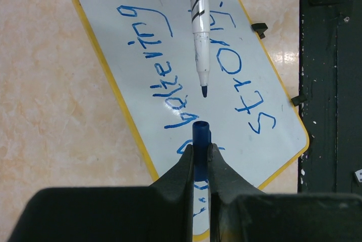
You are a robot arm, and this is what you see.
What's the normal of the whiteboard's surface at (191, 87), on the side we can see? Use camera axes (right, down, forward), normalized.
[0.44, -0.30, -0.84]
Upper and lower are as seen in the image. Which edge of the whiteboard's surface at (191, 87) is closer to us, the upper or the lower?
Lower.
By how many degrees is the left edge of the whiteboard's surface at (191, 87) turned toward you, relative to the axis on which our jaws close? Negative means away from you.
31
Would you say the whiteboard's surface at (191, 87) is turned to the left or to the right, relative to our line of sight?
Right.
